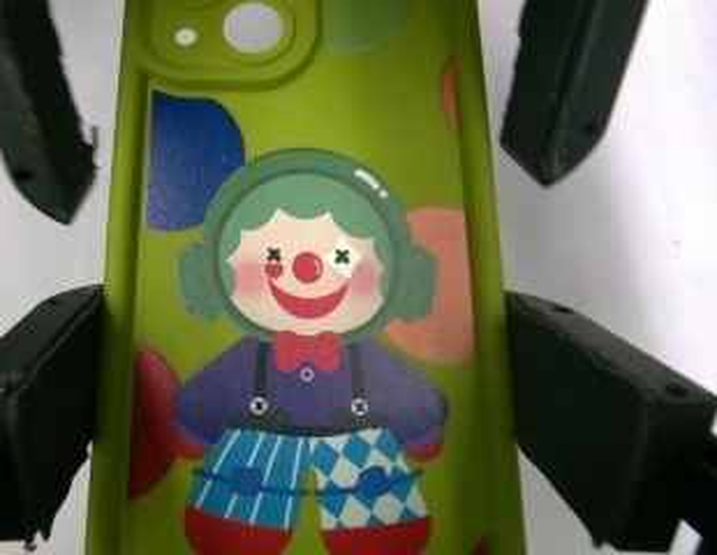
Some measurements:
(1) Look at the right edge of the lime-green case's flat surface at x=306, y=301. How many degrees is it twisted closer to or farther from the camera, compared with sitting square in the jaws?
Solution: 1° closer.
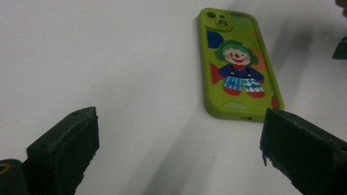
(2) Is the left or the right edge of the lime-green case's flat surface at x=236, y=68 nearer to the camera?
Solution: Left.
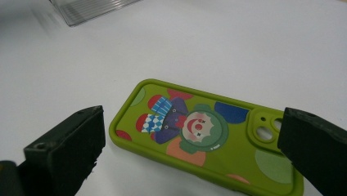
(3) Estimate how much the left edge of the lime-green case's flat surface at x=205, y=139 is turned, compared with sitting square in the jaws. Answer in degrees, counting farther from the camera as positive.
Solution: 4
